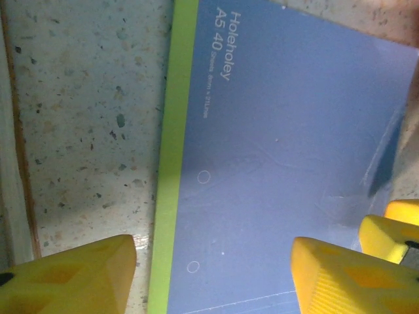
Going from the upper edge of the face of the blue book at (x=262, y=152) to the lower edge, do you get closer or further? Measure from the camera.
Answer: Further
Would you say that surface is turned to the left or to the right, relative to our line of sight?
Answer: Right
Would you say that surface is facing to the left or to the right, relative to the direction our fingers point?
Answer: Right
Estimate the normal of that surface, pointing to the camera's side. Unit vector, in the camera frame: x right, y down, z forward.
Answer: [0.36, 0.21, -0.91]
